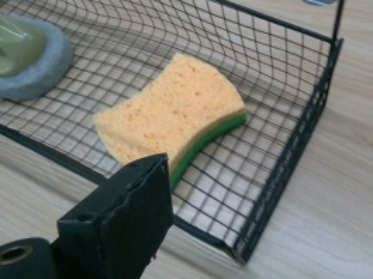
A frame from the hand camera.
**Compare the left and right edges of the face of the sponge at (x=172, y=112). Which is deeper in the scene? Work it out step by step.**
Normal (right, down, forward): (-0.24, -0.46, -0.86)
Result: Left

